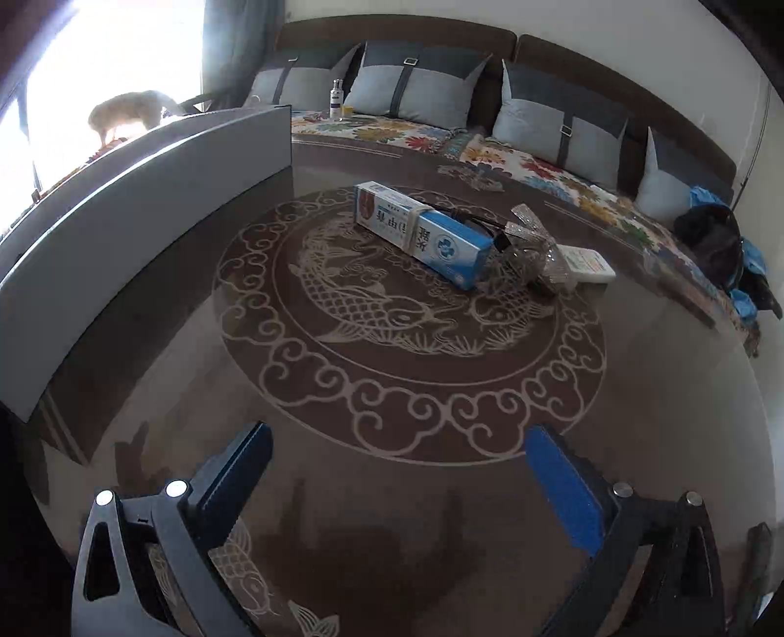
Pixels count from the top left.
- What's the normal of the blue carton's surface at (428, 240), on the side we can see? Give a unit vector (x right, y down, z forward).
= [-0.70, 0.46, -0.55]
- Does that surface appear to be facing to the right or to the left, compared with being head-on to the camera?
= To the left
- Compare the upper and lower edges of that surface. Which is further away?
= The lower edge
